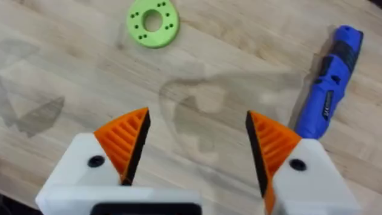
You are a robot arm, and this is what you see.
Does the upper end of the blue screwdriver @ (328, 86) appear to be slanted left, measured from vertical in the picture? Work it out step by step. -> Ends: upper (356, 27); lower (304, 138)
Result: no
